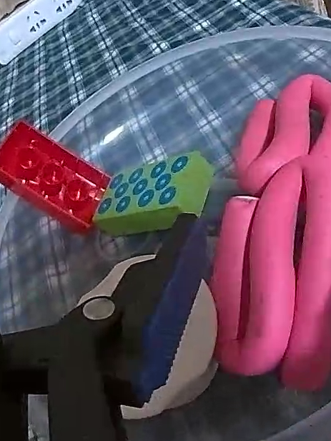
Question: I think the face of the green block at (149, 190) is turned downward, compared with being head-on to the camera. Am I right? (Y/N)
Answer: N

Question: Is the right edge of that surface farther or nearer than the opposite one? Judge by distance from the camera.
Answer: nearer

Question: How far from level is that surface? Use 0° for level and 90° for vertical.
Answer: 12°

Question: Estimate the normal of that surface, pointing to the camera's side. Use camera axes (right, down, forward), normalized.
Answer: (-0.64, -0.49, -0.59)

